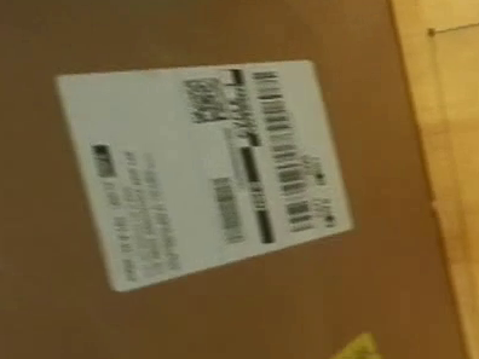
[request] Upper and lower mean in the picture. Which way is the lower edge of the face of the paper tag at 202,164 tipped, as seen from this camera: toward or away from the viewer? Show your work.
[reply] Normal (right, down, forward): x=0.59, y=-0.22, z=-0.78
Result: Toward.
